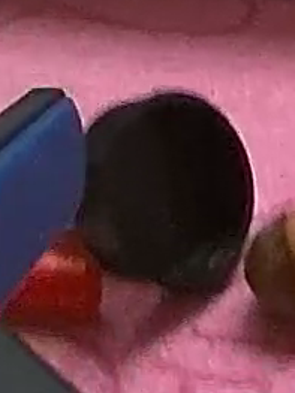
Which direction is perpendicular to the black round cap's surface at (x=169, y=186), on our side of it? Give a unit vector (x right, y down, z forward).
[0.35, 0.38, -0.86]

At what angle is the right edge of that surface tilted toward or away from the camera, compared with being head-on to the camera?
23 degrees away.

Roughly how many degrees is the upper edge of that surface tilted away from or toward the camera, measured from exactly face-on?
23 degrees toward.

